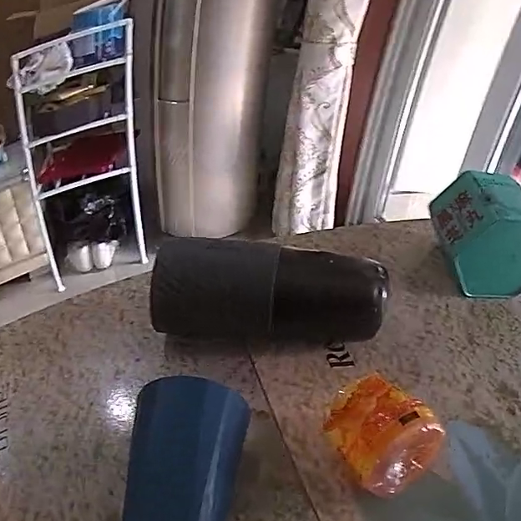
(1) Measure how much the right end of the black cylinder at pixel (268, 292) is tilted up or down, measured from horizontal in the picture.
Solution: 5° down
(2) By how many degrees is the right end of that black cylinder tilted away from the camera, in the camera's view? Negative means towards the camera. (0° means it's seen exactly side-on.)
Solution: 0
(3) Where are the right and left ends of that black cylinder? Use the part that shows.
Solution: (386, 306) and (150, 287)
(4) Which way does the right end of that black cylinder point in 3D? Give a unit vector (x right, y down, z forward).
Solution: (0.99, 0.12, -0.02)
